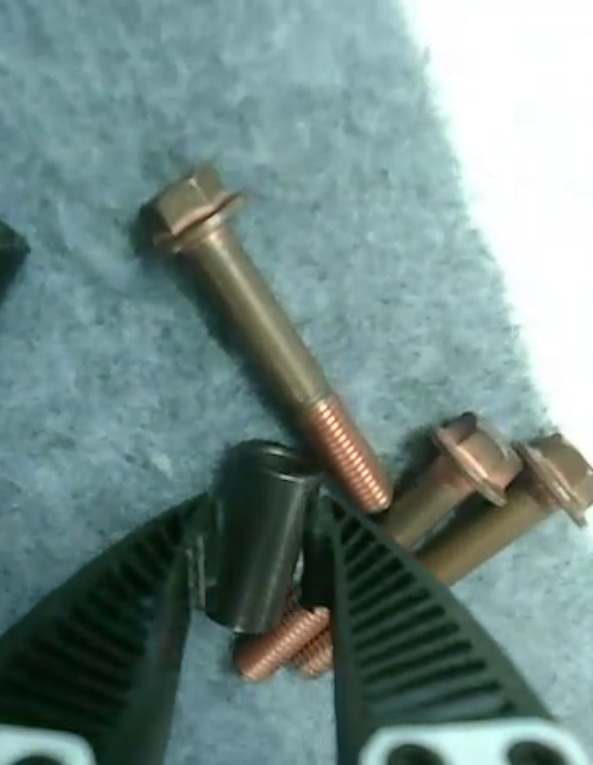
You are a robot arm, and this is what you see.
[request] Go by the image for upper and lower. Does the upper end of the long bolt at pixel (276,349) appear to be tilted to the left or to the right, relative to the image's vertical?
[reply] To the left
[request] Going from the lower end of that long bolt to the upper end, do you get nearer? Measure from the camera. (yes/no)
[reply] Yes
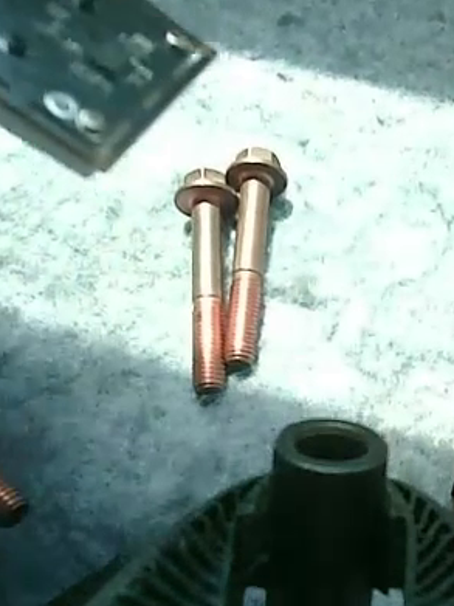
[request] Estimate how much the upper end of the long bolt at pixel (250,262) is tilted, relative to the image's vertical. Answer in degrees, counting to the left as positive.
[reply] -6
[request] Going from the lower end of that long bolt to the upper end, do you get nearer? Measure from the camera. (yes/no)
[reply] No
